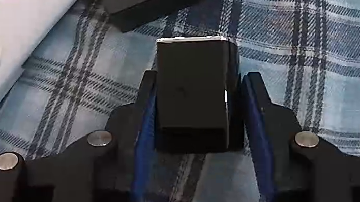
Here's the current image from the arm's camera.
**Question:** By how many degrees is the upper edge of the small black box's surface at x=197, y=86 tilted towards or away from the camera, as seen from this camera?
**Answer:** 14 degrees away

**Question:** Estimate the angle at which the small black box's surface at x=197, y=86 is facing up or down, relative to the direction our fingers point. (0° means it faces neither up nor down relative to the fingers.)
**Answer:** 45 degrees up

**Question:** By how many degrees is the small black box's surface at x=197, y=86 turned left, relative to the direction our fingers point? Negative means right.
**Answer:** 3

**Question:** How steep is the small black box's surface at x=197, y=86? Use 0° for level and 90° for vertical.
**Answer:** 2 degrees

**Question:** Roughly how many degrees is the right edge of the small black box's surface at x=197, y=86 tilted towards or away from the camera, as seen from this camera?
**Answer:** 2 degrees towards

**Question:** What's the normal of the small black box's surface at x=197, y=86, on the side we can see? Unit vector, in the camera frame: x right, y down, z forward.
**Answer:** x=-0.08, y=-0.20, z=-0.98

